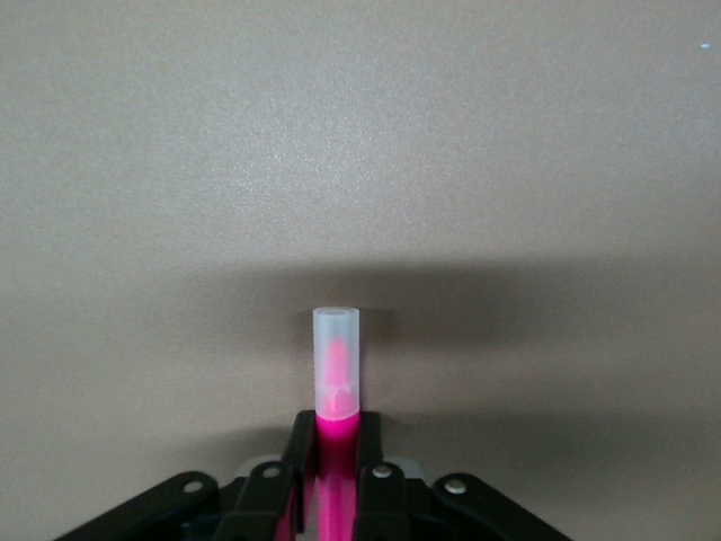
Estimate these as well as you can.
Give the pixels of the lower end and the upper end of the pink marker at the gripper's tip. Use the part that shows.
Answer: <336, 540> and <336, 308>
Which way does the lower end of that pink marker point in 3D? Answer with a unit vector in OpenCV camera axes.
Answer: (-0.01, 1.00, 0.07)
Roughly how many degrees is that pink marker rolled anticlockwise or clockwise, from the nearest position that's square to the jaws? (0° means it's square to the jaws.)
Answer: 1 degree clockwise
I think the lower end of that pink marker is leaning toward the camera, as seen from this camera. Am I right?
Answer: No
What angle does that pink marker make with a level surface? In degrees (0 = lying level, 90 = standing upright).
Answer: 3 degrees
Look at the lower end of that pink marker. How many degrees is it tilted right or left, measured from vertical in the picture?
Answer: 0 degrees
